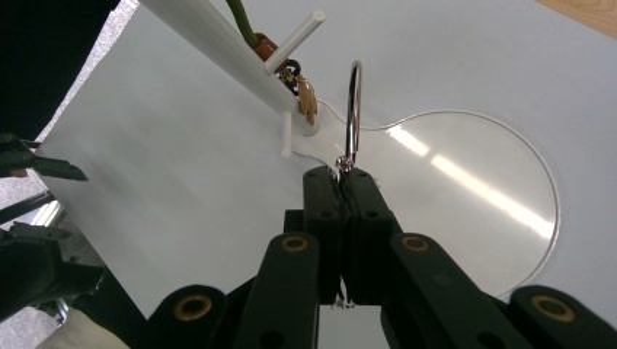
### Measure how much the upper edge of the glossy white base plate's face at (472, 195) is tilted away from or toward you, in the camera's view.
4° away.

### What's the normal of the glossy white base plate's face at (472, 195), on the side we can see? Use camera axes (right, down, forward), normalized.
[-0.28, -0.14, -0.95]

